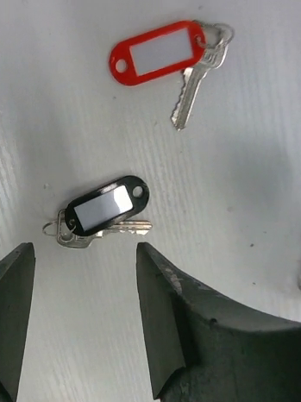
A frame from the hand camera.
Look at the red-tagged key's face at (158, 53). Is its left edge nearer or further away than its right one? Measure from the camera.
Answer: nearer
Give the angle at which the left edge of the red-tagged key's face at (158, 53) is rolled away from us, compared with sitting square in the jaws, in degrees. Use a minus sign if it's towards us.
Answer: -2
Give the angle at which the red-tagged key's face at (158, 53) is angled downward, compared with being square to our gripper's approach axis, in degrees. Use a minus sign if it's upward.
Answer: -35
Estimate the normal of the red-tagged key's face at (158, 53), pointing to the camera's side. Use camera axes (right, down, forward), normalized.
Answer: [0.21, 0.25, -0.94]
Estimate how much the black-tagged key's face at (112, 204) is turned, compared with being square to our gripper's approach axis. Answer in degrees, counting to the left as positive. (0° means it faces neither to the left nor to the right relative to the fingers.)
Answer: -6
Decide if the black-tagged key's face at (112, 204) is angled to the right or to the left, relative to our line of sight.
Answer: right
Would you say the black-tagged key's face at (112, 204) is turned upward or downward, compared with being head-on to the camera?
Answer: down
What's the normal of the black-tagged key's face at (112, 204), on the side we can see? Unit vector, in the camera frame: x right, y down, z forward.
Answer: [0.26, 0.21, -0.94]
